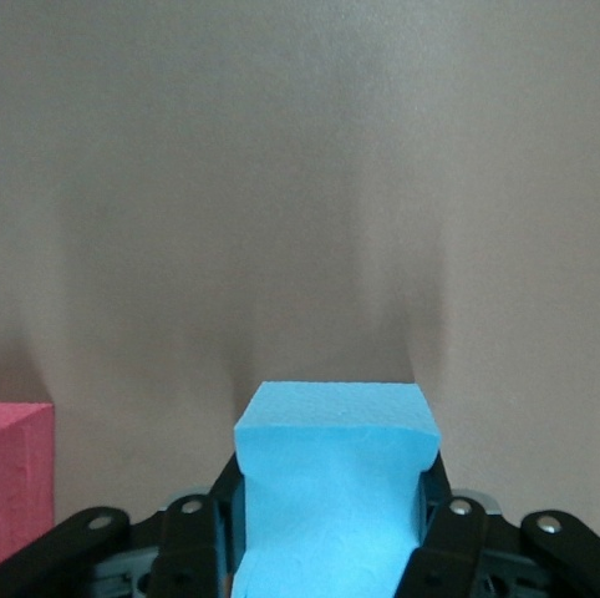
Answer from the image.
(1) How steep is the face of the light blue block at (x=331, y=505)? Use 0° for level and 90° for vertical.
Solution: 2°
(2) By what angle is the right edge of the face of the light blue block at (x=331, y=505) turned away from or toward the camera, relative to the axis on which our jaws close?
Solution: Away by 3°
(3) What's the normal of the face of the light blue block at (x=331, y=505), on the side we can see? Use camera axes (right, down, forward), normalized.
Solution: [-0.08, 0.06, -0.99]
